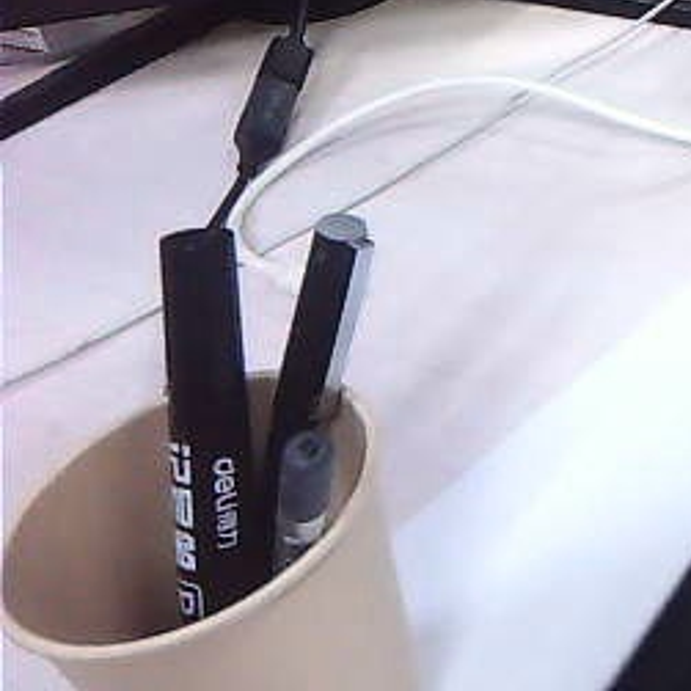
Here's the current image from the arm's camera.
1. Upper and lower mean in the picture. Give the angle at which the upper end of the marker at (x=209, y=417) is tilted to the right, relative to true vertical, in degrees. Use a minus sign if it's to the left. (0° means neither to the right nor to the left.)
18
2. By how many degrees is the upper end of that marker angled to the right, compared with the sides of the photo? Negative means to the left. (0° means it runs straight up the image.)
-4
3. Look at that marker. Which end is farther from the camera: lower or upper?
lower
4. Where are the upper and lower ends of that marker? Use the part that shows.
(x=196, y=230) and (x=223, y=614)
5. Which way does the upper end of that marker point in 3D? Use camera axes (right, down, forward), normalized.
(-0.10, -0.95, -0.29)
